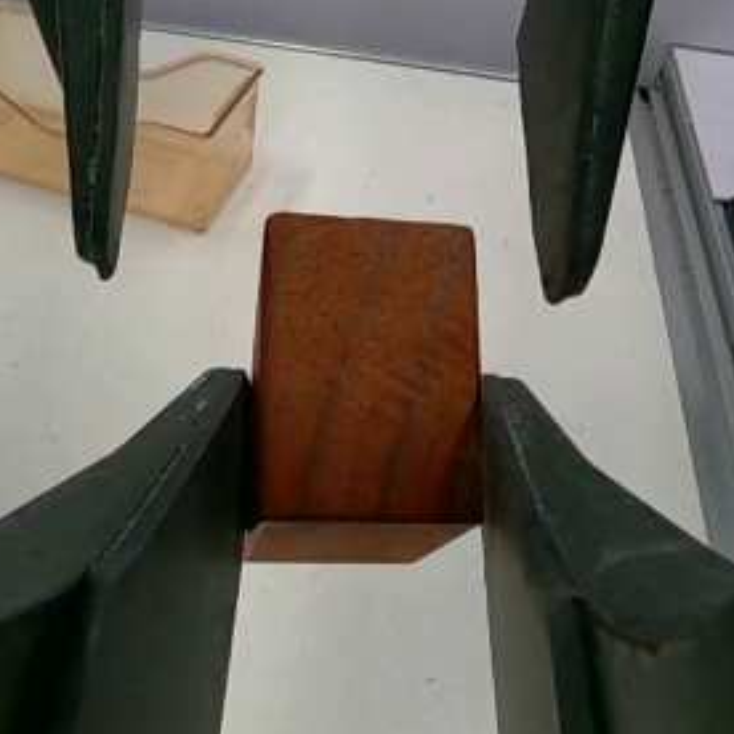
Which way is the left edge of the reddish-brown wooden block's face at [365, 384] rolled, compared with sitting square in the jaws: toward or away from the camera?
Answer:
Toward the camera
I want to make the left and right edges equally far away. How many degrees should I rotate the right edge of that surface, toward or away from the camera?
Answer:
Turn it toward the camera by 6 degrees
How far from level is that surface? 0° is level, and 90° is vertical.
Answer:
27 degrees
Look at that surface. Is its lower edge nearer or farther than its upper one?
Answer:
Nearer
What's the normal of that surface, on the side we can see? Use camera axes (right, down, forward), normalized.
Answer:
x=0.11, y=-0.29, z=-0.95
